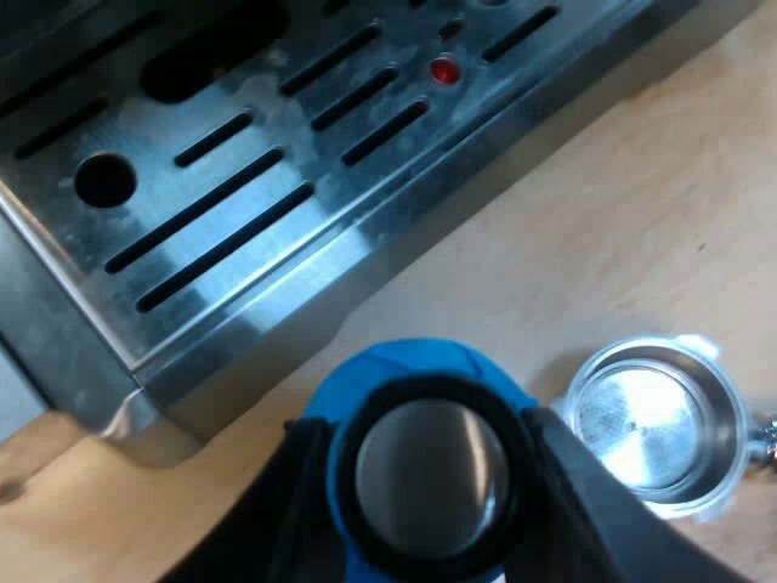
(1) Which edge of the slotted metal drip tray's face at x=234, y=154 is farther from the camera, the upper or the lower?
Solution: The upper edge.
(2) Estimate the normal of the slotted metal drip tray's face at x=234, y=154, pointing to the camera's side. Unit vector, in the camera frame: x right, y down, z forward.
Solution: x=0.07, y=-0.27, z=-0.96
